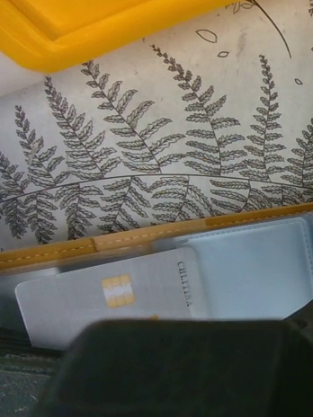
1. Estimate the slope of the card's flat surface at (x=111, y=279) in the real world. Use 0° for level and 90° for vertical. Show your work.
Normal (right, down, forward): x=-0.40, y=0.10, z=-0.91
Up: x=-0.56, y=0.12, z=-0.82
Result: 10 degrees
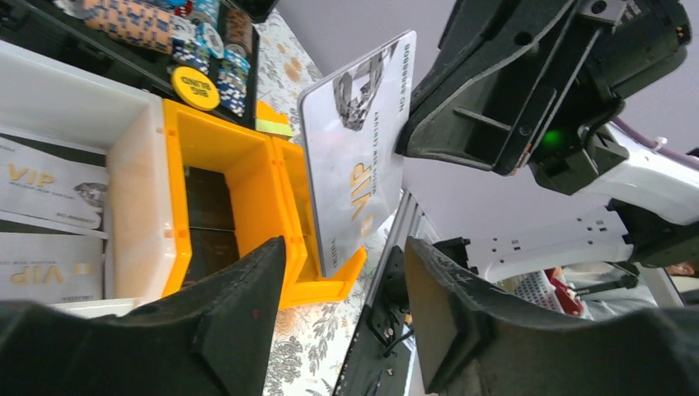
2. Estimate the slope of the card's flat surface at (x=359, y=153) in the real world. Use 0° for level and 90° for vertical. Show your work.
Normal (right, down, forward): x=0.77, y=0.44, z=-0.46
Up: x=0.77, y=-0.41, z=-0.49
Result: 50 degrees
